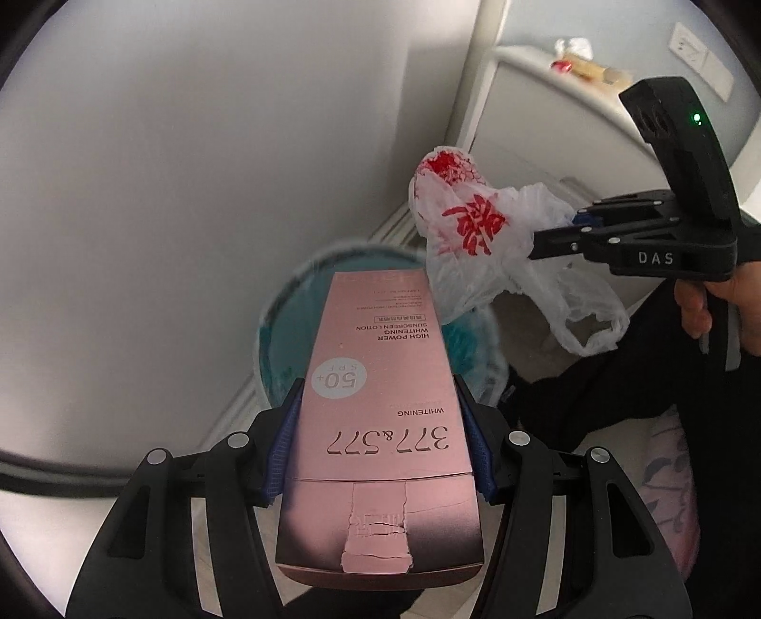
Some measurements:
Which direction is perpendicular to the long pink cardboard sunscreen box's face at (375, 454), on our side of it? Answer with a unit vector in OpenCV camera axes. (-0.06, -0.82, -0.57)
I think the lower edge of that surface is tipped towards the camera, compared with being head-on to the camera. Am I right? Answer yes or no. Yes.
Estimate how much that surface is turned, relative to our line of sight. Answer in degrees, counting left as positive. 4
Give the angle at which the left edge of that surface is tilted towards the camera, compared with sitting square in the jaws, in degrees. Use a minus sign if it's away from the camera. -5
